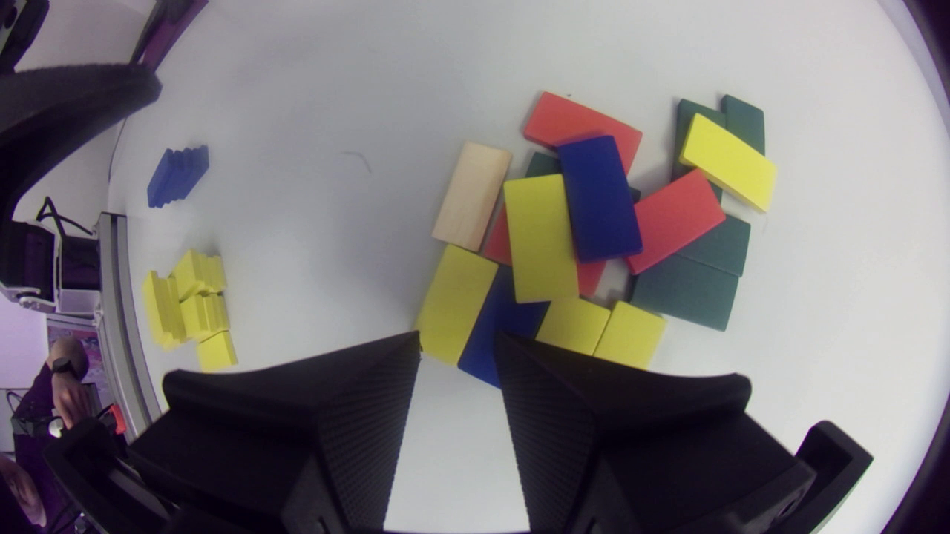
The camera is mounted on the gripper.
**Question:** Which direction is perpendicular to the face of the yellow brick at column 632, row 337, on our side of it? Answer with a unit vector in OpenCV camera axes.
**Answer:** [-0.24, 0.00, -0.97]

